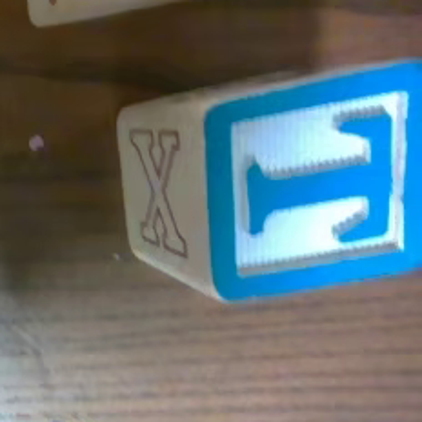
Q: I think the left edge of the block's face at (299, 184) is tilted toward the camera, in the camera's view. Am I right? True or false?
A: true
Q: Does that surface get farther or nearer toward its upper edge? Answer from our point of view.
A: nearer
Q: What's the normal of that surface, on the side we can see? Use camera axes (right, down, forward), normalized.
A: (0.48, 0.15, -0.87)
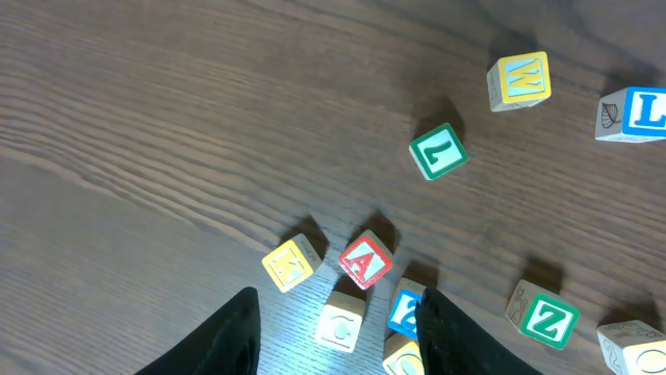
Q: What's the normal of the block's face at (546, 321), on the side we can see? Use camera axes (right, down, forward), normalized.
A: (-0.19, 0.03, -0.98)
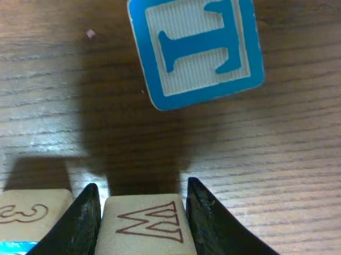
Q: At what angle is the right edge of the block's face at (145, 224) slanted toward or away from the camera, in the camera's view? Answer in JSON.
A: {"direction": "toward", "degrees": 5}
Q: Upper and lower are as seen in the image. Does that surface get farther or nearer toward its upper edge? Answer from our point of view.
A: farther
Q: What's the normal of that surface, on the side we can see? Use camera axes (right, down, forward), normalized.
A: (-0.03, -0.93, -0.35)
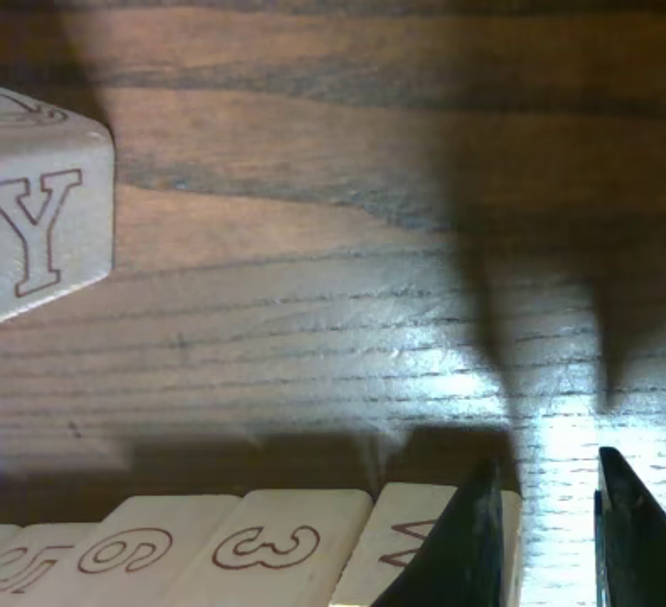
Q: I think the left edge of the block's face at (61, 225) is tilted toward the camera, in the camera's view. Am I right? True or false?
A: true
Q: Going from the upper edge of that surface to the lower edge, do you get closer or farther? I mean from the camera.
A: farther
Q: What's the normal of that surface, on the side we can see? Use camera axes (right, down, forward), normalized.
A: (0.91, 0.30, -0.29)
